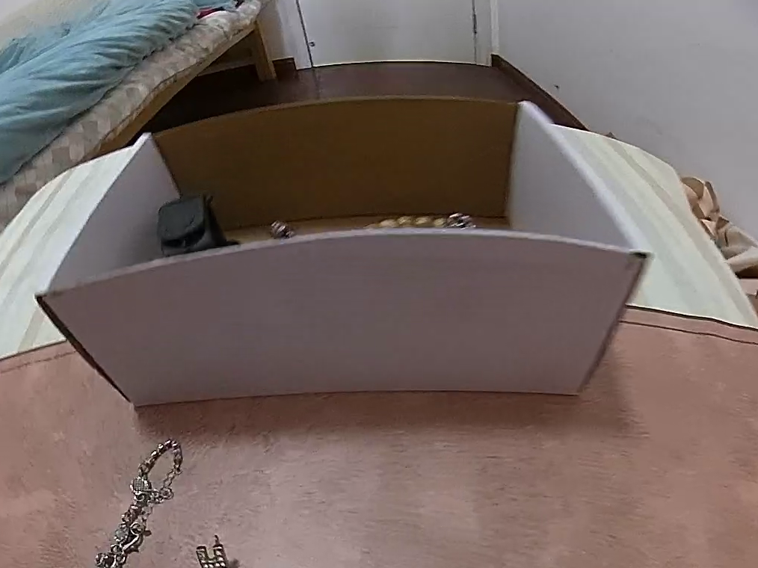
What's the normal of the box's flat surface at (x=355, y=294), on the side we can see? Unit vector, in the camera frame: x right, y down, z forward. (0.04, 0.67, -0.74)
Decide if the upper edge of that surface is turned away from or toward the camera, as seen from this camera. toward
